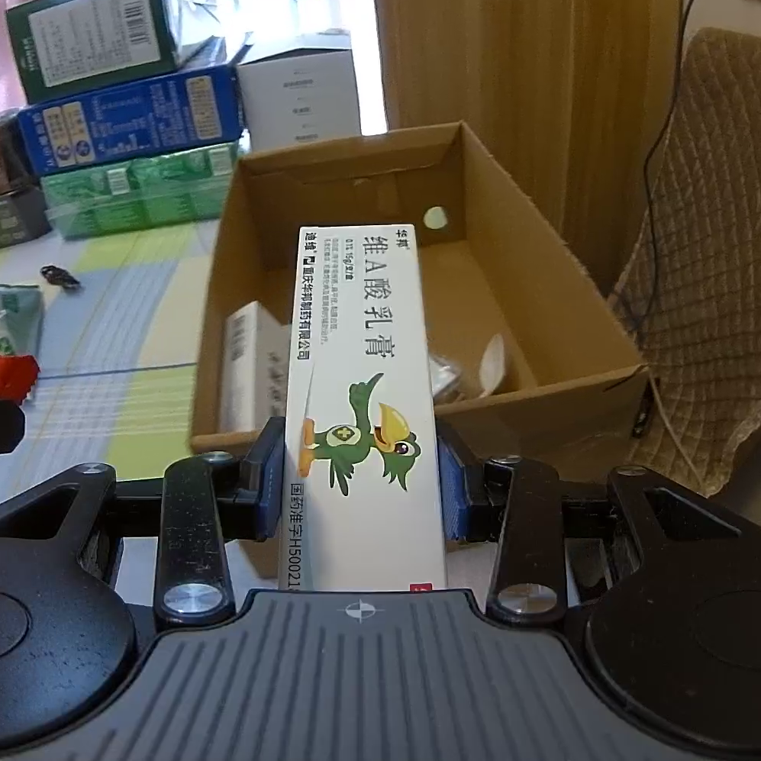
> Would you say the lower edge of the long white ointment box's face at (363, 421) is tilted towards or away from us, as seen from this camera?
Towards.
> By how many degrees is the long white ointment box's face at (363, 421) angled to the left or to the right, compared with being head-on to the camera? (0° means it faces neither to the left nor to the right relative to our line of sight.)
2° left.
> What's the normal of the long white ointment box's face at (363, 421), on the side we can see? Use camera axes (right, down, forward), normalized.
x=-0.01, y=-0.54, z=-0.84
